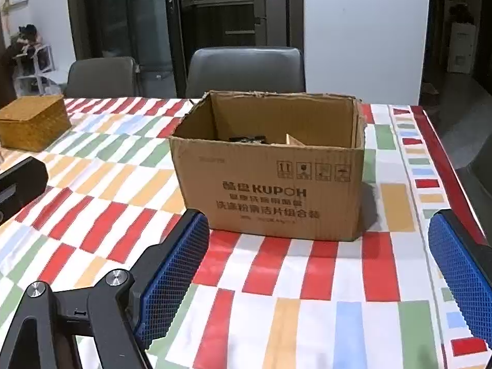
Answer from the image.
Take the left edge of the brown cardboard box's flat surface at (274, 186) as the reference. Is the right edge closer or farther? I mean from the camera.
Closer.
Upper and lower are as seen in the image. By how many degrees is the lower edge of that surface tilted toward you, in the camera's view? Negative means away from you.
-41
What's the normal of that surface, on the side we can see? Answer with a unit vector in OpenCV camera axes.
[-0.27, 0.63, -0.73]
